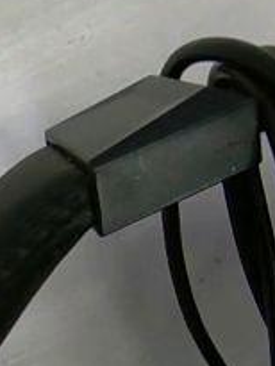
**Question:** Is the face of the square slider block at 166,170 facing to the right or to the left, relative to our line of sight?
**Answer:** Right.

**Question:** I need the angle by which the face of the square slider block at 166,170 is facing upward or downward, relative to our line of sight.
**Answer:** Down by 11°.

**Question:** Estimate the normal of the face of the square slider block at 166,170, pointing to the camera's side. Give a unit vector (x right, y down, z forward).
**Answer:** (0.48, 0.18, -0.86)

